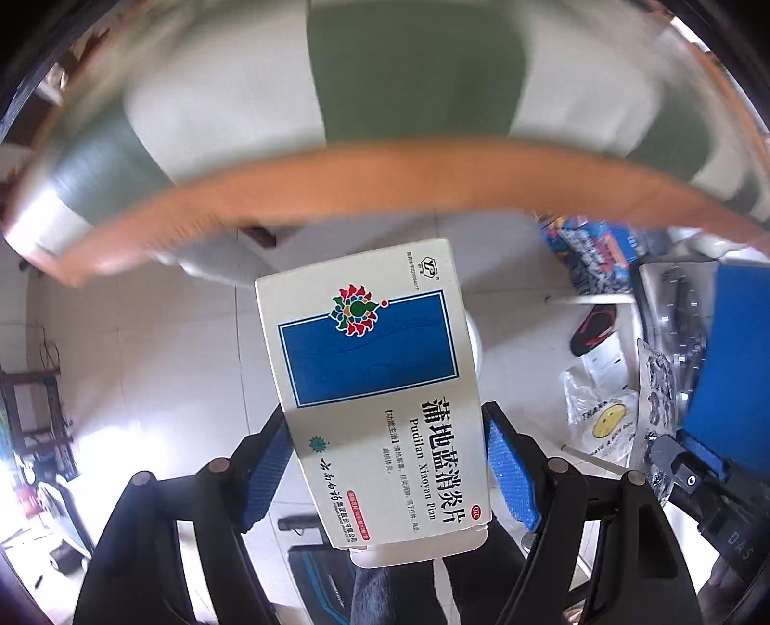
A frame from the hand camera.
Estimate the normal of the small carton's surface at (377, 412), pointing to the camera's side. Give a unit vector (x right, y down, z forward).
x=-0.03, y=-0.04, z=-1.00
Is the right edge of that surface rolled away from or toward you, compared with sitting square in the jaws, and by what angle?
Toward me by 3 deg.
